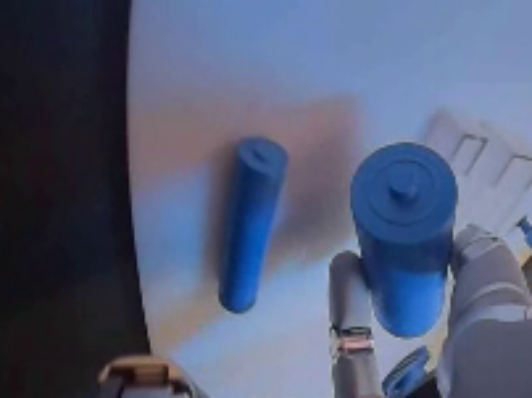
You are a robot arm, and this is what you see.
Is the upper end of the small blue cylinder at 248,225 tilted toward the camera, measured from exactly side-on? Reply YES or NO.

YES

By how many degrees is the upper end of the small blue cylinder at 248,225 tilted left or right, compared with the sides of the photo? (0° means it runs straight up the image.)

Right by 11°

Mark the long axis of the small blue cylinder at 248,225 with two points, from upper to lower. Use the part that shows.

267,139 and 233,311

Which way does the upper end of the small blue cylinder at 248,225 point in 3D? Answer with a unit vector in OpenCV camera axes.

[0.22, -0.78, -0.59]

